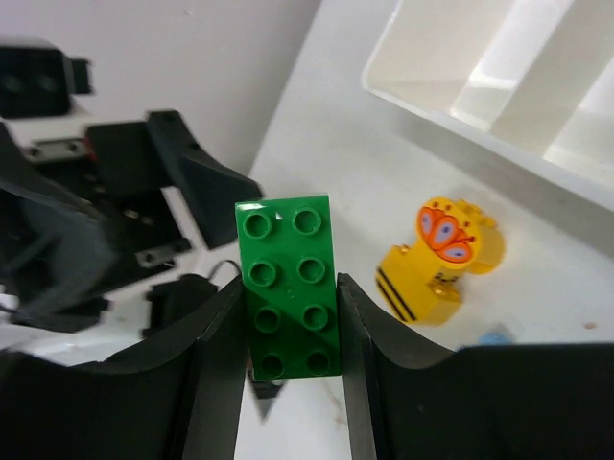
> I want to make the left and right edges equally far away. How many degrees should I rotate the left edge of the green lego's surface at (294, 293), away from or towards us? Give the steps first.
Normal (right, down, forward): (-0.01, 0.02, -1.00)
Result: Turn it 3 deg towards us
